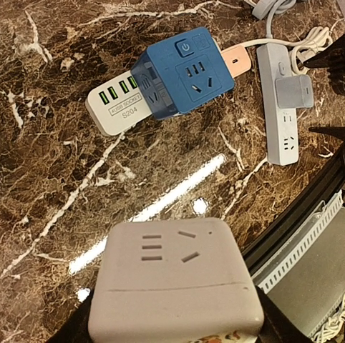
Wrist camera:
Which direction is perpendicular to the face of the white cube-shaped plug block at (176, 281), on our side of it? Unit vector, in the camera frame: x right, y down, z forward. x=-0.01, y=-0.91, z=-0.41
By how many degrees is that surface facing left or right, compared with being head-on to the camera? 0°
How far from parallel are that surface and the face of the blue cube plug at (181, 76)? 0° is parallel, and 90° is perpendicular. 74°
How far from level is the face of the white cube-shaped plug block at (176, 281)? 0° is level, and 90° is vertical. 75°
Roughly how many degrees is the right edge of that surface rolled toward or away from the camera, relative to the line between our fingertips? Away by 1°
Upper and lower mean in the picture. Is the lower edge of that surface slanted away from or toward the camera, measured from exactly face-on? Toward
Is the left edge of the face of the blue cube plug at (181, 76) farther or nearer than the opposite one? Nearer
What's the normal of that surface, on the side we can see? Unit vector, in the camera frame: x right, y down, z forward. x=0.36, y=0.12, z=-0.93
